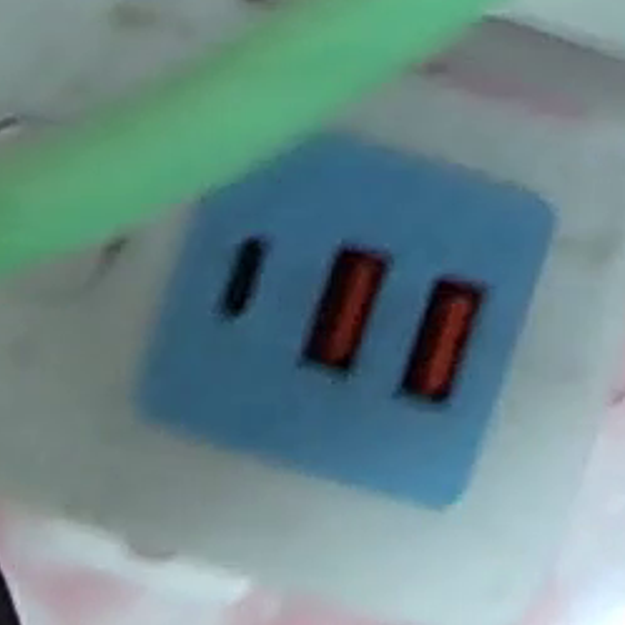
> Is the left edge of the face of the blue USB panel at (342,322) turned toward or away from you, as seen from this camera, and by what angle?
3° toward
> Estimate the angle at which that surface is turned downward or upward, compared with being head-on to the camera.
9° down
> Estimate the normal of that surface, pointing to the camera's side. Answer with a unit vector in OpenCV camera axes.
(0.04, 0.15, -0.99)
